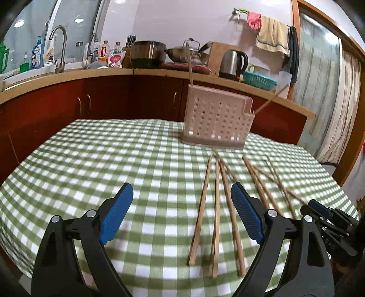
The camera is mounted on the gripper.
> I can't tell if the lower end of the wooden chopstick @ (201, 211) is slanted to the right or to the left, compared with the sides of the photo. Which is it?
Left.
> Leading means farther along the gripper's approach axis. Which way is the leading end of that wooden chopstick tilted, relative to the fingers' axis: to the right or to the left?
Right.
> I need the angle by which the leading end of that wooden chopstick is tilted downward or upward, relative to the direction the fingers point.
Up by 12 deg.
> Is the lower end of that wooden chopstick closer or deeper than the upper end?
Closer.
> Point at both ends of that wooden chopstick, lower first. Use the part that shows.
(190, 265) and (209, 155)
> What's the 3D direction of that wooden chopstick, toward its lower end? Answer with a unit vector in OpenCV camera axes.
(-0.23, 0.45, -0.86)
